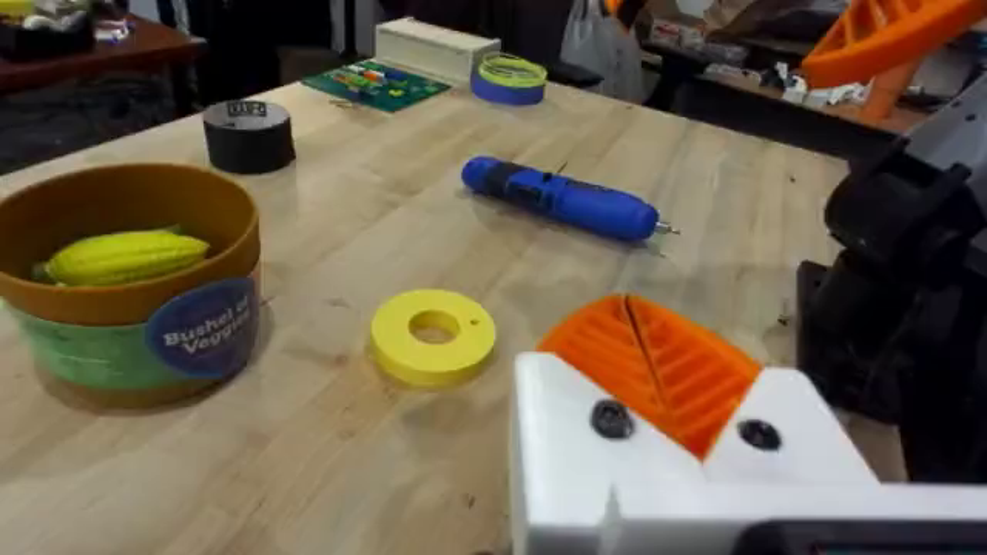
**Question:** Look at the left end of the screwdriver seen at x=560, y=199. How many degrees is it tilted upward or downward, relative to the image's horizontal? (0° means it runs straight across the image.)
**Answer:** upward by 16°

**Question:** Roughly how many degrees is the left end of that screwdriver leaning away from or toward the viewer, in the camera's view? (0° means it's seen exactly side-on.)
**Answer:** away from the viewer by 14°

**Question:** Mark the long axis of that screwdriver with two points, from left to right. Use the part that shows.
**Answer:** x=461, y=170 and x=663, y=229

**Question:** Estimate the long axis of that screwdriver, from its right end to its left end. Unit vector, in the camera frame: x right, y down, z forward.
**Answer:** (-0.90, -0.31, 0.30)

